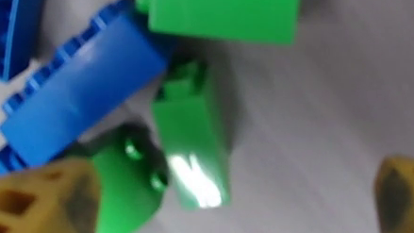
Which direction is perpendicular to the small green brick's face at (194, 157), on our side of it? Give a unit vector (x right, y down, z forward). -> [-0.02, 0.43, -0.90]
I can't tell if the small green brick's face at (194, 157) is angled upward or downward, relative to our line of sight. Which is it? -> Downward.
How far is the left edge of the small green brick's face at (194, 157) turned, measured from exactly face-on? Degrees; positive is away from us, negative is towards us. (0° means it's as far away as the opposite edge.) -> 3
